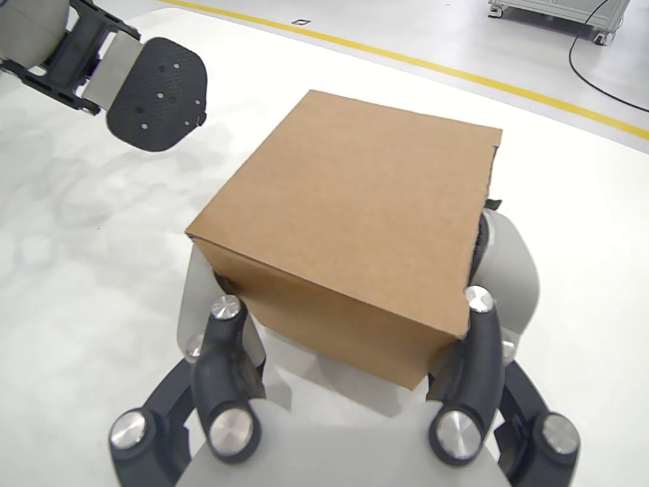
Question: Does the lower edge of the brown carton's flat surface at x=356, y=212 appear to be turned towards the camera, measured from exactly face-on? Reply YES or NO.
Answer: YES

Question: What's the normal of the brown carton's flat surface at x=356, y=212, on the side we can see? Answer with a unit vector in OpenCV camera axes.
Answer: x=-0.08, y=-0.52, z=-0.85

